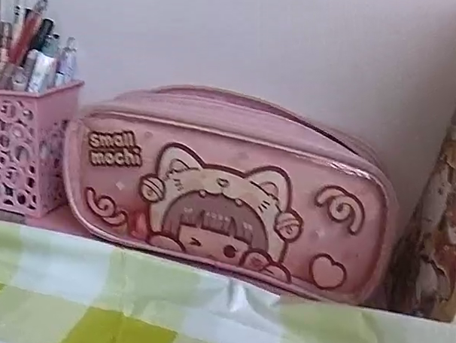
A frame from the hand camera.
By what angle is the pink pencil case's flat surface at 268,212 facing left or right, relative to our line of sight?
2 degrees left
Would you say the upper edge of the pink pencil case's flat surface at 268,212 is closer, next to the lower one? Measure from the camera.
yes
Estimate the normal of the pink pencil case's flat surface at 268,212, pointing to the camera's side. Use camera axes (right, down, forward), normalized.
x=-0.10, y=0.20, z=-0.97
